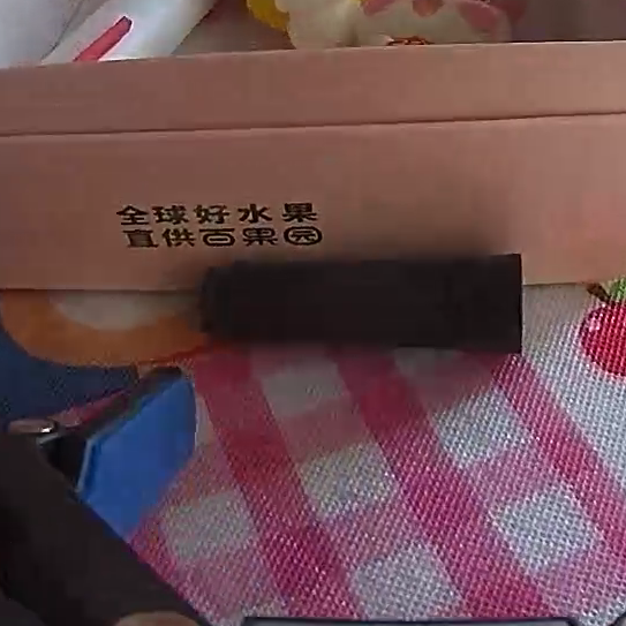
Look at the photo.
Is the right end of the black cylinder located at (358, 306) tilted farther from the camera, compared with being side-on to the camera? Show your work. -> Ends: right (521, 303); left (196, 305)
Axis, left to right (right, down, forward): (0.98, 0.00, -0.20)
Result: No
